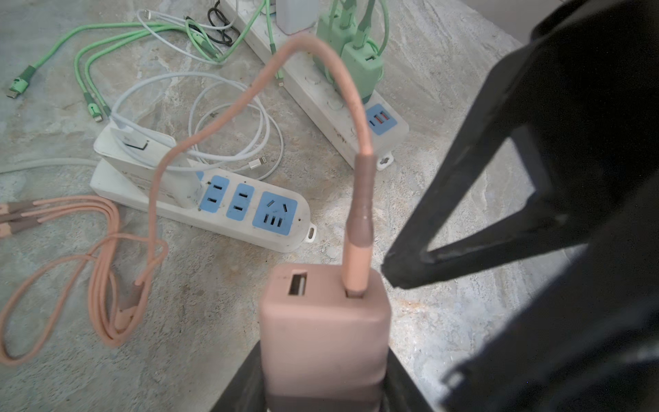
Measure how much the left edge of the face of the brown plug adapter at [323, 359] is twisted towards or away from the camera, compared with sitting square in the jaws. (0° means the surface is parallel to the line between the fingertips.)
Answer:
away from the camera by 2 degrees
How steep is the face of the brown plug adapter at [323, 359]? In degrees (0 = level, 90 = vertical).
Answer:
38 degrees
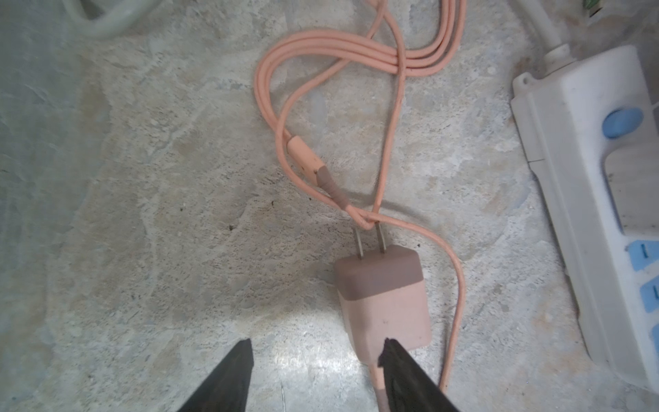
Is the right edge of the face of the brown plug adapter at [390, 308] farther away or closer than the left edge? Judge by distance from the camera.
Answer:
farther away
